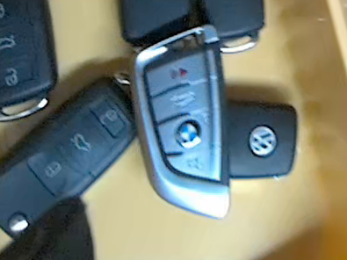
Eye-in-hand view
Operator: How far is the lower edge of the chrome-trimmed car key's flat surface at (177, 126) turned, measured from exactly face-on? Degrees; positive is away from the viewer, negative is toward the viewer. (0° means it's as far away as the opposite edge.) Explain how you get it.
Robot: Normal (right, down, forward): (0.04, 0.08, -1.00)
Result: 4
